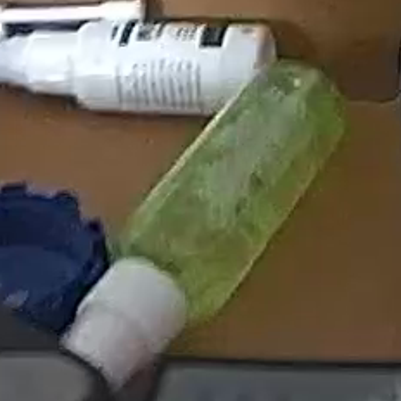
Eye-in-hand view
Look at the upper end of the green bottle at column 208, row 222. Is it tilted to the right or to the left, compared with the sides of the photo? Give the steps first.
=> Ends: upper column 323, row 74; lower column 92, row 367
Result: Right
